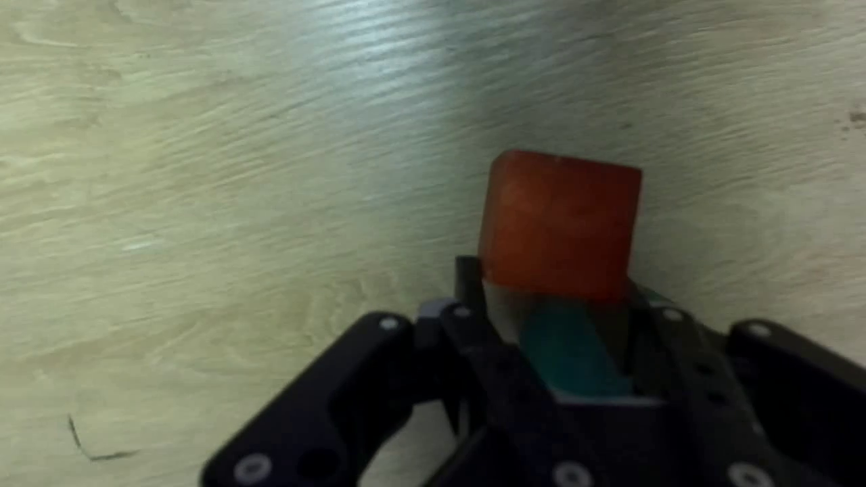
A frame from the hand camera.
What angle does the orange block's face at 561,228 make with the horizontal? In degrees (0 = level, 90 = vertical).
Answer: 7°
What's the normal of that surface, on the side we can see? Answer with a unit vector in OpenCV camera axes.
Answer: (-0.05, 0.02, -1.00)
